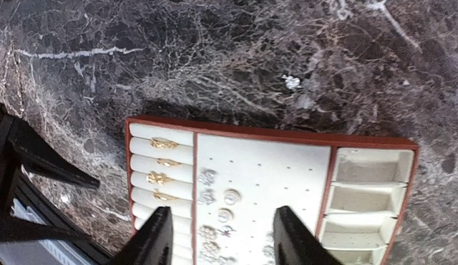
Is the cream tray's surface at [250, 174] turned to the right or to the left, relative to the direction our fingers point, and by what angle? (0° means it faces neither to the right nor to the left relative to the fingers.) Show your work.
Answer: Normal (right, down, forward): x=-0.28, y=0.18, z=-0.94
Fingers: x=-0.02, y=-0.57, z=0.82
Result: 19° left
